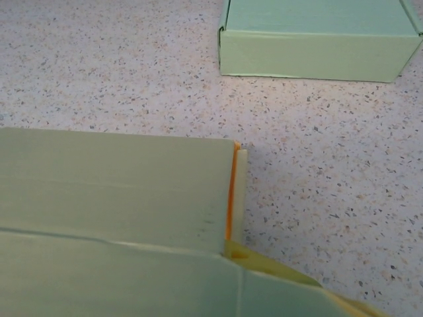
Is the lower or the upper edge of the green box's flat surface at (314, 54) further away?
lower
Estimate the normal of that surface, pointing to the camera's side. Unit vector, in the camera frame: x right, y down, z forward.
(-0.12, 0.80, -0.58)
